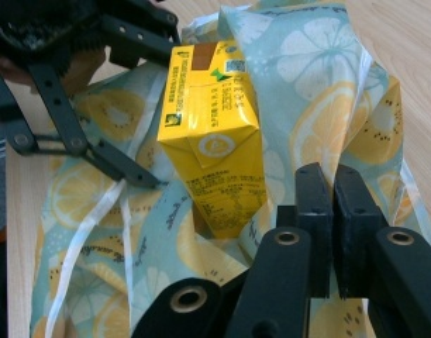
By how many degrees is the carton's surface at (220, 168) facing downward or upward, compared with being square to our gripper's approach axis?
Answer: Downward by 36 deg.
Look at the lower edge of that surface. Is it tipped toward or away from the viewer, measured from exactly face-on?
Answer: Away from the viewer.
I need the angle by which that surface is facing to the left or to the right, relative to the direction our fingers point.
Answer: To the right by 14 deg.
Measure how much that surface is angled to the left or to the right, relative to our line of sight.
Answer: To the right by 5 deg.
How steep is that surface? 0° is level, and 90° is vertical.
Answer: 90 deg.
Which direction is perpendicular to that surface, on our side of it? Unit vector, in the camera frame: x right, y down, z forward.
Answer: (0.04, 0.79, -0.61)
